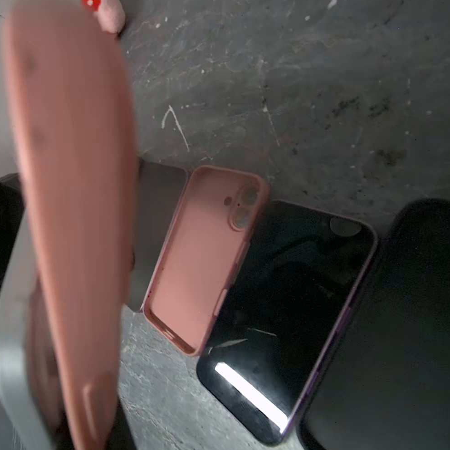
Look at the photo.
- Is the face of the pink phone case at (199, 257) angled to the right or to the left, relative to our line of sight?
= Left
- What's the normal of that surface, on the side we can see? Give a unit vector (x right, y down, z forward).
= (-0.53, -0.21, -0.82)
